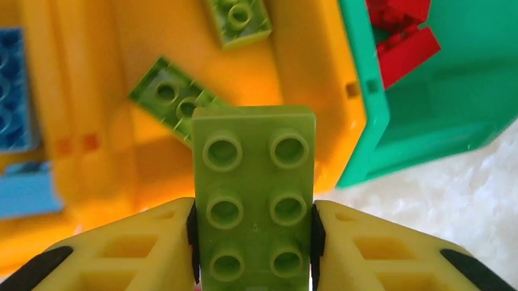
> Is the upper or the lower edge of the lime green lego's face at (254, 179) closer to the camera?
Upper
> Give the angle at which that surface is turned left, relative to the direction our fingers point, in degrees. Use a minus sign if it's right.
-3
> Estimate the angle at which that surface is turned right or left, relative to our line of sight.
3 deg right
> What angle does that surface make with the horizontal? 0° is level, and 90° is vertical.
19 deg
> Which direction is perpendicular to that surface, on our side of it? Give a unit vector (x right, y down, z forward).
[0.06, 0.32, -0.95]
